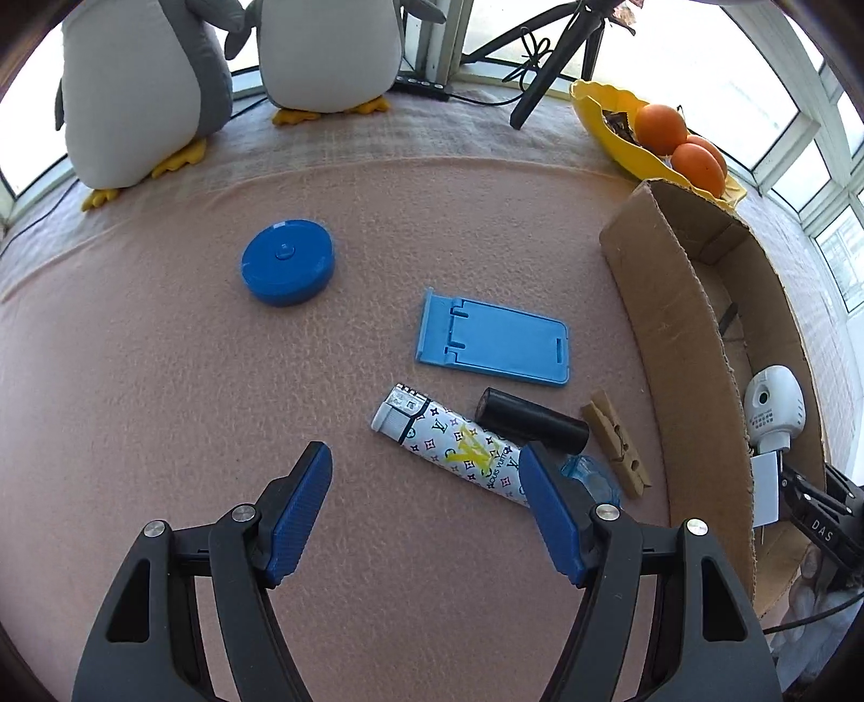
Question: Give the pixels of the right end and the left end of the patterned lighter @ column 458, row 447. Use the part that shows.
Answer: column 535, row 490 and column 383, row 401

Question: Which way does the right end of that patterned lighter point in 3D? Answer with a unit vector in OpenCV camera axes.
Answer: [0.85, 0.52, -0.07]

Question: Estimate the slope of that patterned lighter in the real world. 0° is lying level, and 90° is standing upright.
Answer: 1°

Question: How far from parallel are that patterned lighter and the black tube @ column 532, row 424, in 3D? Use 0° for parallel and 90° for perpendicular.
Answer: 13°

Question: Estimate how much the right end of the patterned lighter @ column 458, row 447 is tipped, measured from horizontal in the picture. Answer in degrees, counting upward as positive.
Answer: -30

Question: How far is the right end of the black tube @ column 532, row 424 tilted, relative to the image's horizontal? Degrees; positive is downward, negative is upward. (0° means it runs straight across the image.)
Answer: 17

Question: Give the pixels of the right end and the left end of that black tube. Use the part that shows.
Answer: column 587, row 441 and column 477, row 406

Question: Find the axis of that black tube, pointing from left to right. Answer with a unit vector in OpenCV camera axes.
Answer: [0.95, 0.32, -0.02]

